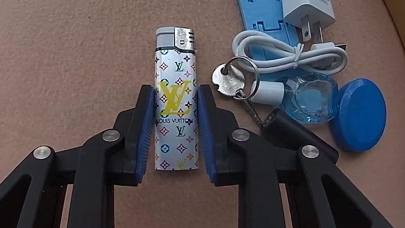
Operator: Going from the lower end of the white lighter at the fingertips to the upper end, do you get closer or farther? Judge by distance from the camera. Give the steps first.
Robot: Ends: upper (174, 26); lower (177, 170)
Axis, lower to upper (right, down, forward): (-0.05, -1.00, 0.08)
Result: farther
